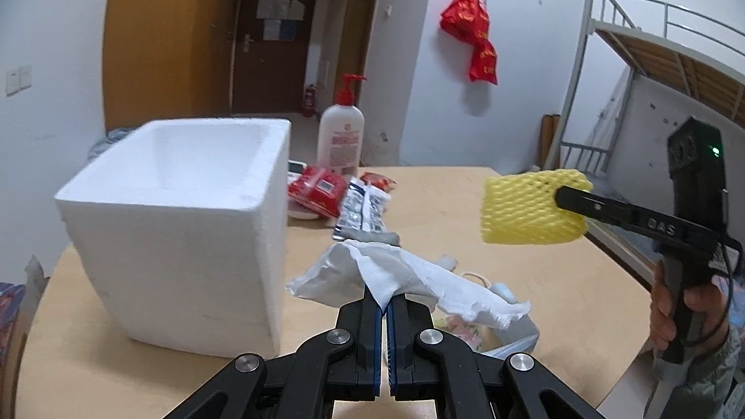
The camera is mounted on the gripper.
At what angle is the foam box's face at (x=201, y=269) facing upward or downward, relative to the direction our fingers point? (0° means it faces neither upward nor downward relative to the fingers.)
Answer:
16° down
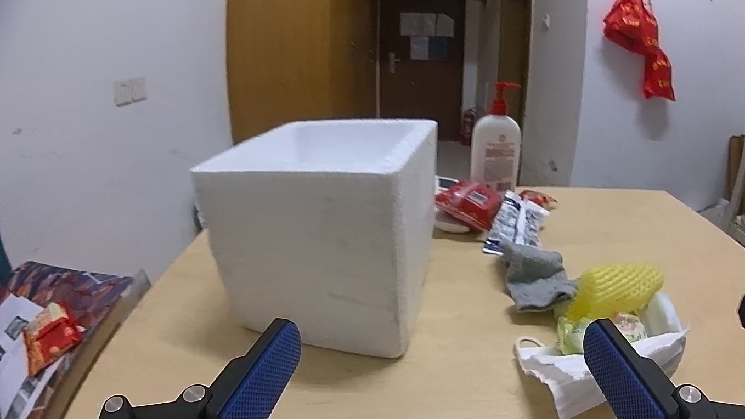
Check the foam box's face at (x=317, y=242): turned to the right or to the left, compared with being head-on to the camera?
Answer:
left
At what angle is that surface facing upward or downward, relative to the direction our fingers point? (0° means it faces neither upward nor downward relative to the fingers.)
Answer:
11° down
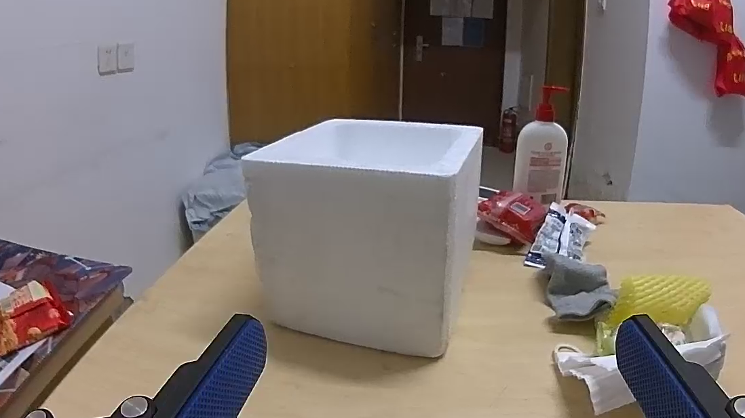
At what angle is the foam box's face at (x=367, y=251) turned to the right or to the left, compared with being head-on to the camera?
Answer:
23° left
